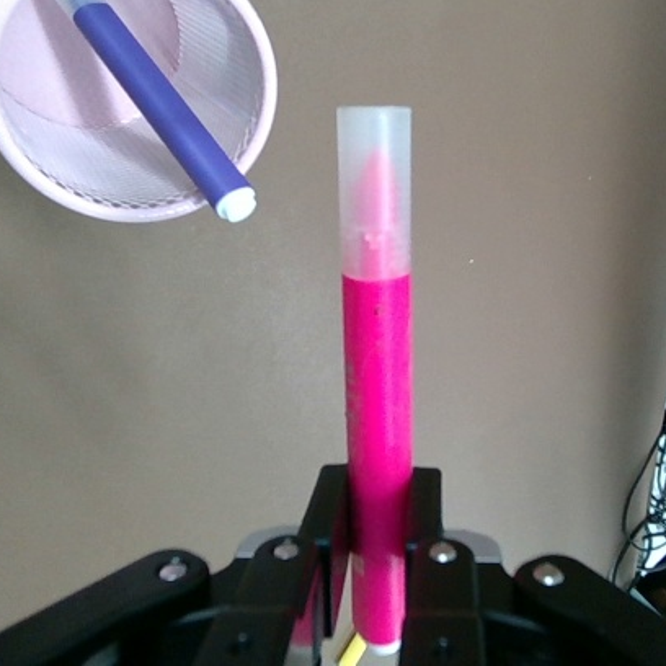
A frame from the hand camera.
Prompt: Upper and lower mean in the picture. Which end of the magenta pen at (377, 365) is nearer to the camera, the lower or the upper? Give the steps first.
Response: Ends: upper (375, 106); lower (380, 654)
Axis, lower to upper (right, down, forward): [-0.03, -0.95, -0.31]
Result: upper

